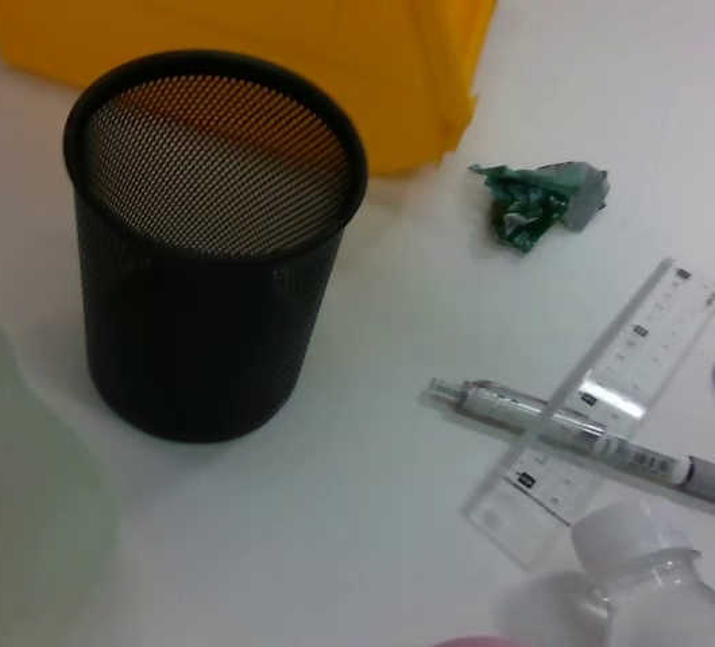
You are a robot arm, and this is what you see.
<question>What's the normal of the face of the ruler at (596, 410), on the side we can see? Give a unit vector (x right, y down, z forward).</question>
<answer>x=0.22, y=-0.57, z=-0.79</answer>
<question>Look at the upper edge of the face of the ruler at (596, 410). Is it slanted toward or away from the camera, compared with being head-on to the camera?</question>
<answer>away</answer>
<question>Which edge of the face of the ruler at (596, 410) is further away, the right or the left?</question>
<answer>right</answer>
